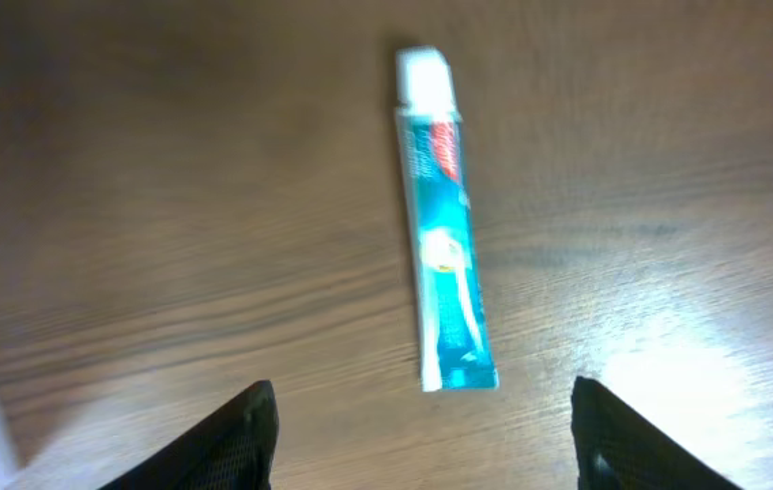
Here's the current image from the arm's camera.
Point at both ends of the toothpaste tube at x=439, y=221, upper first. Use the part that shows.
x=415, y=48 and x=461, y=390
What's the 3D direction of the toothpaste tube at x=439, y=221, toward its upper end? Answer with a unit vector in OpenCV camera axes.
(-0.16, -0.96, -0.24)
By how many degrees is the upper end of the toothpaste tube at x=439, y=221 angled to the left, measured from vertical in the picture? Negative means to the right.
8
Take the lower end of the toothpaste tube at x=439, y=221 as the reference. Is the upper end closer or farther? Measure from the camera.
Closer.
